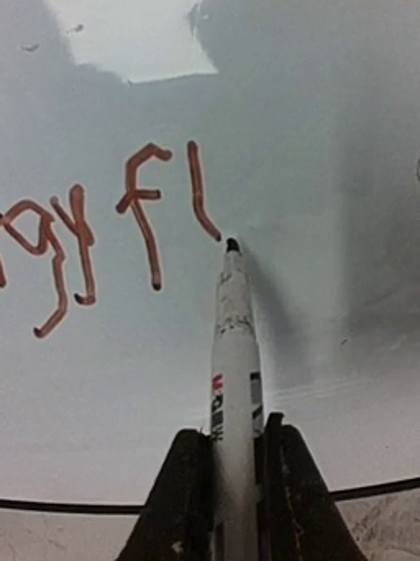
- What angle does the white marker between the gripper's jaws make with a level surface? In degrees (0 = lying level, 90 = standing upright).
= 32°
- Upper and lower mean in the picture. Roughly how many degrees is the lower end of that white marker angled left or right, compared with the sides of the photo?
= 1° right
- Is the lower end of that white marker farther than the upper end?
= no
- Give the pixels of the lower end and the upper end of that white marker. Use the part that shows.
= (238, 560) and (233, 238)
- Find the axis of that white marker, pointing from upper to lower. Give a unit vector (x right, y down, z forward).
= [-0.03, 0.50, -0.86]
